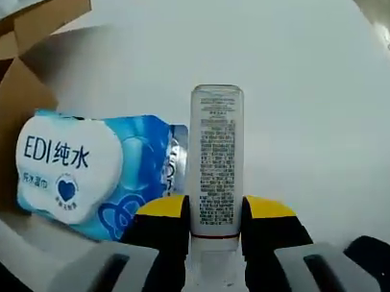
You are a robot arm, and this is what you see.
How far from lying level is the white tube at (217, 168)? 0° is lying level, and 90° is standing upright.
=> 20 degrees.
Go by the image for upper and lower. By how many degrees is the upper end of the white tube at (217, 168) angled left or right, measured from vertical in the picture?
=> Right by 1 degree.
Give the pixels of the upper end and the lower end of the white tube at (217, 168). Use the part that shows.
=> (218, 84) and (214, 251)
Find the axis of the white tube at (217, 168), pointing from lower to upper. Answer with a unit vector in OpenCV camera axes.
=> x=0.02, y=-1.00, z=-0.04
